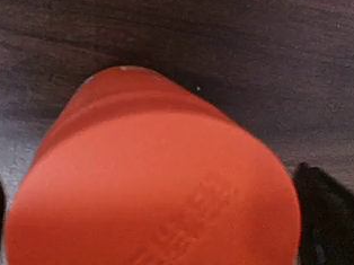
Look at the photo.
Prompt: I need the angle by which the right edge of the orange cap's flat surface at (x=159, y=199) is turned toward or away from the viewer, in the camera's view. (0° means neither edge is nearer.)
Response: Away from the viewer by 10 deg.

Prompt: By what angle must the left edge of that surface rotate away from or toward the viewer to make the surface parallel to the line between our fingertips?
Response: Turn it away from the viewer by 8 deg.

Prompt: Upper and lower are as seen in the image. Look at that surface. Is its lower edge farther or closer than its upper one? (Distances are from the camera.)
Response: Farther.

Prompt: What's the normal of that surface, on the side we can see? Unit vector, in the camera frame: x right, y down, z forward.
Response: (0.21, 0.19, -0.96)

